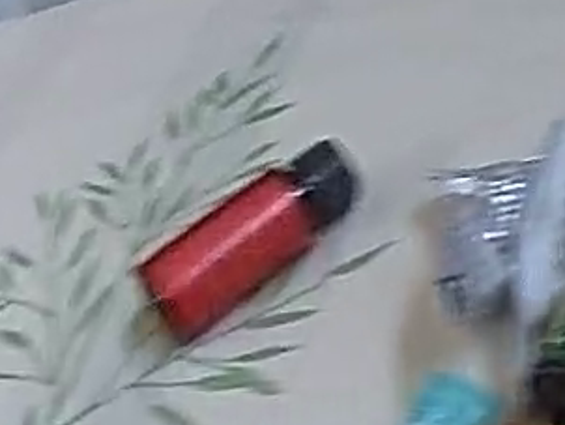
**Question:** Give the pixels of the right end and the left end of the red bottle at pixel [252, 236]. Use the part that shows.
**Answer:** [350, 162] and [158, 312]

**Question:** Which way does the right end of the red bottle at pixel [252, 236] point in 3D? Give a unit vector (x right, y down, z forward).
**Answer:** [0.79, -0.56, 0.24]

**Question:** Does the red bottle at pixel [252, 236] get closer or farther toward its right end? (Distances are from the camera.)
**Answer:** farther

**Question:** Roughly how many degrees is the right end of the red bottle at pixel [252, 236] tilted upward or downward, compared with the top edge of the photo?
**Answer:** 38° upward

